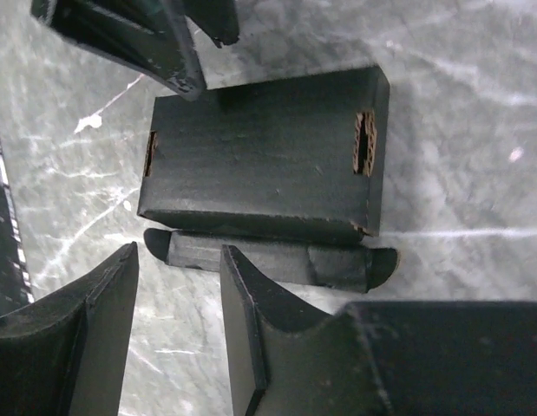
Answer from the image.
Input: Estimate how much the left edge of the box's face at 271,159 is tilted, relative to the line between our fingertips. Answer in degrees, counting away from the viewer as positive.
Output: 32
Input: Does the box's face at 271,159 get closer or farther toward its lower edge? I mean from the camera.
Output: Closer
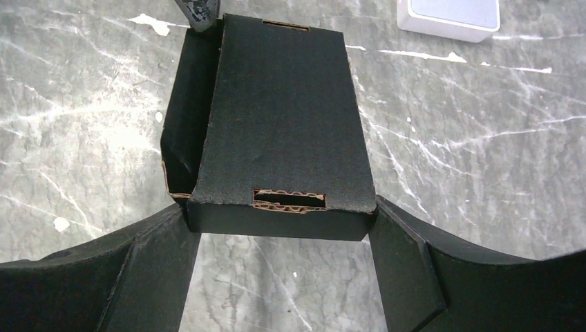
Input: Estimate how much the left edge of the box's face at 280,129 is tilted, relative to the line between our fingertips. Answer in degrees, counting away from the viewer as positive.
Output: -11
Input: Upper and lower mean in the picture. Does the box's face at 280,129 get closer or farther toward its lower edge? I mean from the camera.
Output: Closer
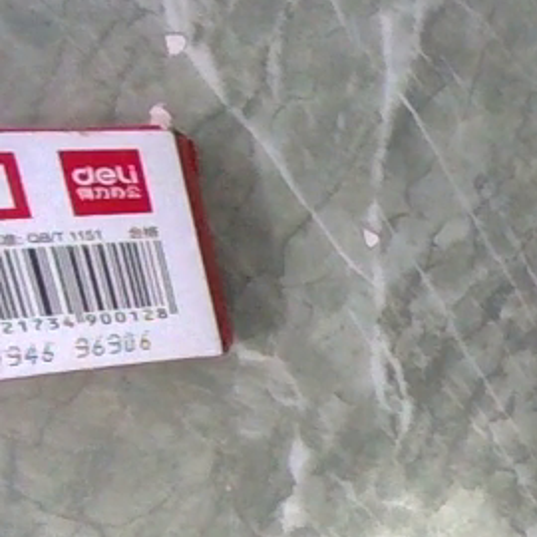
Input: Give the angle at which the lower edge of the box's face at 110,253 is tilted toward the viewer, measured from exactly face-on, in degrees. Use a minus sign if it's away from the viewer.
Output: -4
